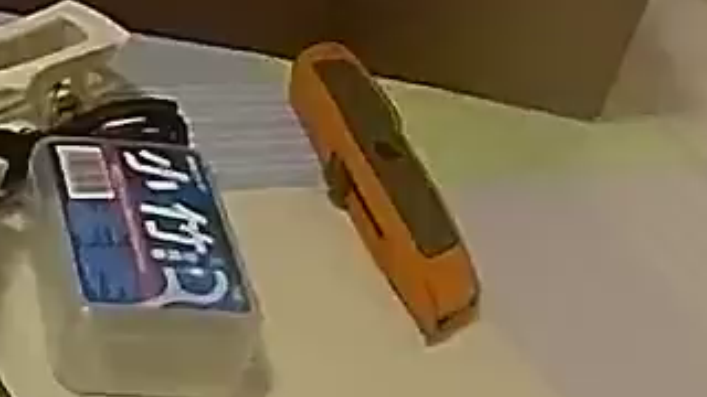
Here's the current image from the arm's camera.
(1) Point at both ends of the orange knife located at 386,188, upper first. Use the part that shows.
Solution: 308,46 and 459,332
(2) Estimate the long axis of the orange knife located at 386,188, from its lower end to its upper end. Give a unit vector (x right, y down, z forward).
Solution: (-0.33, -0.65, 0.69)
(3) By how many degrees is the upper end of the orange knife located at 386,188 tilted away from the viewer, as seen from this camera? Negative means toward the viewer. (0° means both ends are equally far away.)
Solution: 44
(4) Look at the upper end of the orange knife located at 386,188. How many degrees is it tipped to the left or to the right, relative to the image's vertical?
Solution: 28° to the left
